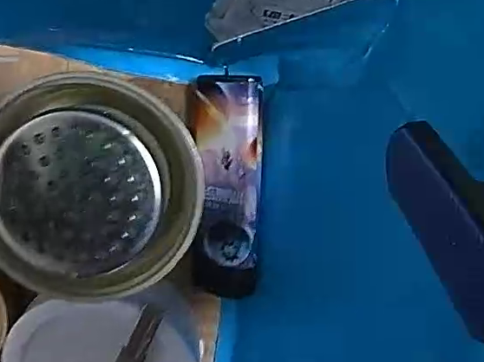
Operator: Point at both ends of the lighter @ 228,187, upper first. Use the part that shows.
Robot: 227,75 and 227,298
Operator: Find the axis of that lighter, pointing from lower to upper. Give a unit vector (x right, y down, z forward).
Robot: [-0.01, -0.98, -0.20]
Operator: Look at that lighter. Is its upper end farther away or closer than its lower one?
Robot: closer
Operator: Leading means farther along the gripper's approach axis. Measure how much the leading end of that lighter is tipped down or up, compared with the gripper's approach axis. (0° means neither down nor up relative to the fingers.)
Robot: up by 64 degrees
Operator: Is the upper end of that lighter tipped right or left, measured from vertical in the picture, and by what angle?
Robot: 0 degrees
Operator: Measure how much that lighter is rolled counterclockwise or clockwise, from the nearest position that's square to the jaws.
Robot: counterclockwise by 1 degree
